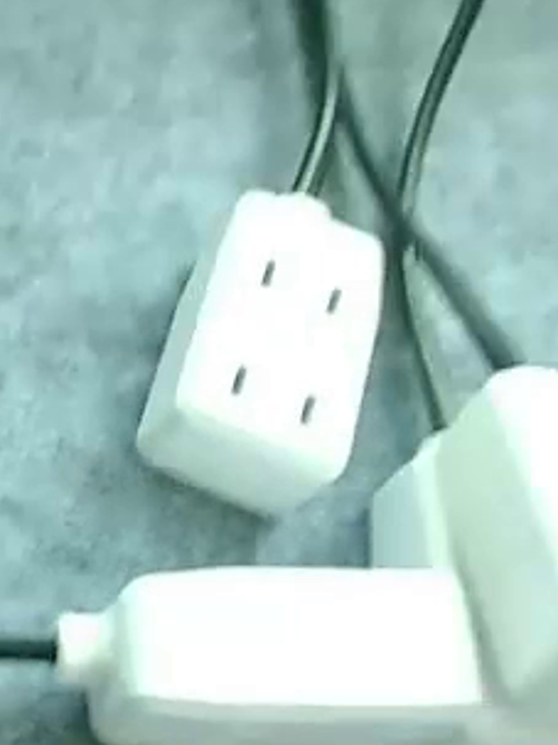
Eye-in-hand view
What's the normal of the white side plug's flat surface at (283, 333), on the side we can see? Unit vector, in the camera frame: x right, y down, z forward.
[0.46, -0.43, -0.78]
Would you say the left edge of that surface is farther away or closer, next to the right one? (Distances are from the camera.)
Closer.
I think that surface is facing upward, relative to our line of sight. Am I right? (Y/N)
Y
